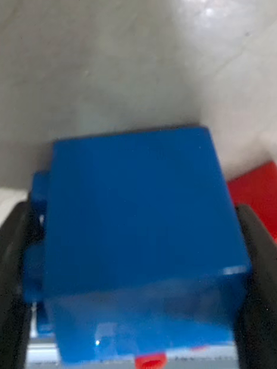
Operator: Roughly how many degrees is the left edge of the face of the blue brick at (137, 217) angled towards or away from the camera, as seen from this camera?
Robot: 0 degrees.
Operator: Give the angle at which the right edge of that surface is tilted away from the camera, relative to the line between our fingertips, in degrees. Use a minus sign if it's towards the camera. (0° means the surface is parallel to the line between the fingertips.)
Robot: -1
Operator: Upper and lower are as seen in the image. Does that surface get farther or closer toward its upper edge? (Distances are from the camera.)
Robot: Farther.
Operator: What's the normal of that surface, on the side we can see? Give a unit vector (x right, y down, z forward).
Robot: (0.00, -0.49, -0.87)
